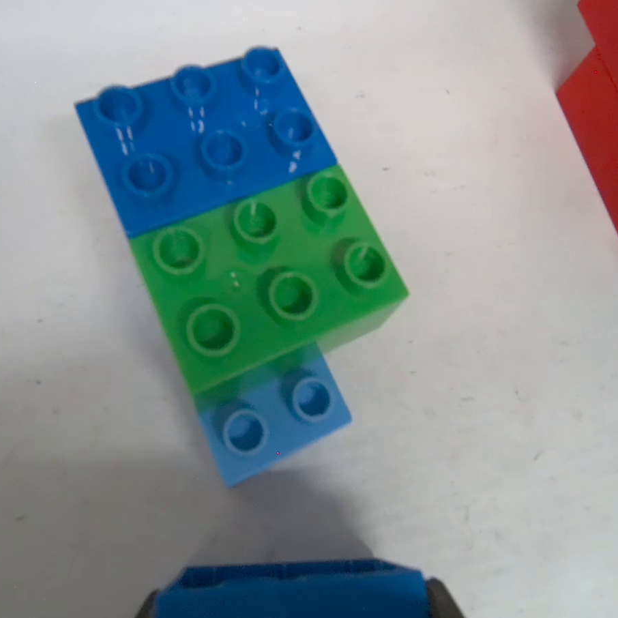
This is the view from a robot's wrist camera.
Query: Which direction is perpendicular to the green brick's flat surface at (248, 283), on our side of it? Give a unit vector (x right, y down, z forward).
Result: (0.18, -0.36, -0.92)
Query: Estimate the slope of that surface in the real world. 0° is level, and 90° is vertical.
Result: 1°
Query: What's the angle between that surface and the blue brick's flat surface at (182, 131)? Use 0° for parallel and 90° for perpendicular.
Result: 1°
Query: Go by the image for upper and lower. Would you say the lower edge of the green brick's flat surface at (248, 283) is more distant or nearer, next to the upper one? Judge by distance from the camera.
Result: nearer
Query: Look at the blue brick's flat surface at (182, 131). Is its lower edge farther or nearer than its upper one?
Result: nearer
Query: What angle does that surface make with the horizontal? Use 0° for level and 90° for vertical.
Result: 1°
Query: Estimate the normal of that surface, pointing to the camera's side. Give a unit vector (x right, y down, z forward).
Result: (0.18, -0.35, -0.92)
